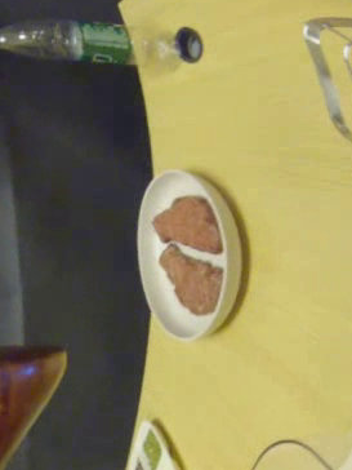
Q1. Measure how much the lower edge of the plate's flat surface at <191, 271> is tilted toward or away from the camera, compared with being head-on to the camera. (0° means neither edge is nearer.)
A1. 2 degrees away

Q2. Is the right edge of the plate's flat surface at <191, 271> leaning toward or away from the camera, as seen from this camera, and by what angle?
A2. 57 degrees toward

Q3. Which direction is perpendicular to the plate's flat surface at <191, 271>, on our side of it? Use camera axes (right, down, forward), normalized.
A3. x=-0.86, y=0.00, z=-0.51

